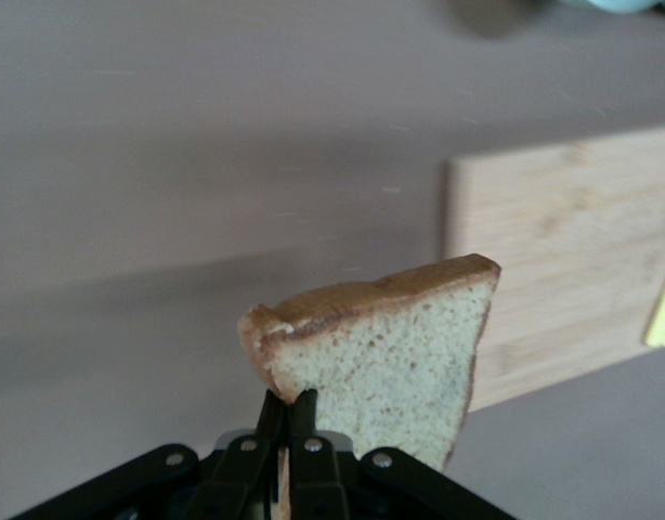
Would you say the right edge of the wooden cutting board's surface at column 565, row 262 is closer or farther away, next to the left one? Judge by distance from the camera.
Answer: Farther away
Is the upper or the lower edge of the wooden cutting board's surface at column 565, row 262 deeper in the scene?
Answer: Lower
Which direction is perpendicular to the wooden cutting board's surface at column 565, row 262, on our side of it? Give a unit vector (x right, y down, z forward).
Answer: [0.33, 0.38, -0.86]
